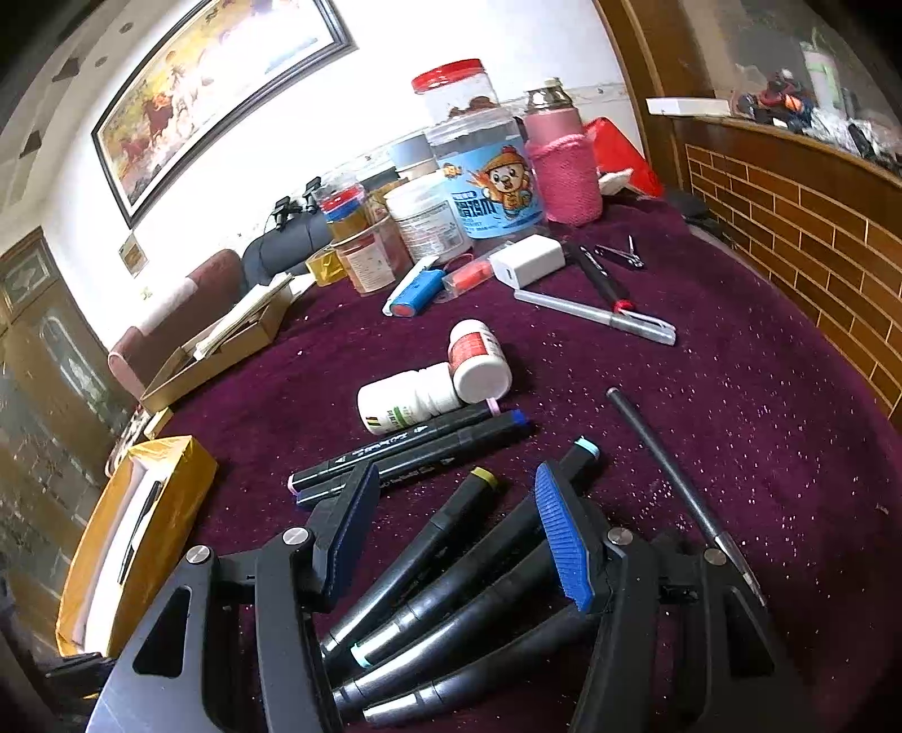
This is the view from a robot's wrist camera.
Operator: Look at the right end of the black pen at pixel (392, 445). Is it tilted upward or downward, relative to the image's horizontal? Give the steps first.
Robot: Ends: right (497, 403); left (287, 484)
Result: upward
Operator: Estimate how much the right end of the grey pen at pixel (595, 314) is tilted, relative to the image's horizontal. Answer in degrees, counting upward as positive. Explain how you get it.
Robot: Ends: right (676, 337); left (513, 294)
Result: -15
